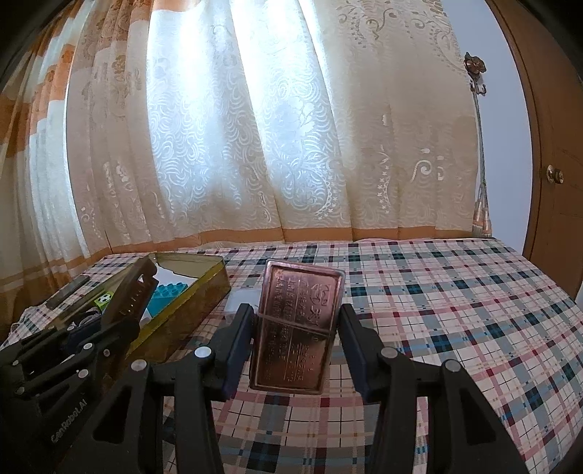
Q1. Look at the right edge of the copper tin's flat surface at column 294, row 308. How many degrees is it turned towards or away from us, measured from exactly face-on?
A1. 2 degrees away from us.

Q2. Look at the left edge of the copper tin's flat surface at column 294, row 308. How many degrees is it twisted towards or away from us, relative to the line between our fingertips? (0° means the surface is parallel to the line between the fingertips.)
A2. 2 degrees towards us.

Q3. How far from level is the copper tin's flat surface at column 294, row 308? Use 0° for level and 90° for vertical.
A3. 59 degrees.

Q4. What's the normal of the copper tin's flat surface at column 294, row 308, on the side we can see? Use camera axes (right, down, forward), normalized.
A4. x=0.03, y=-0.20, z=-0.98

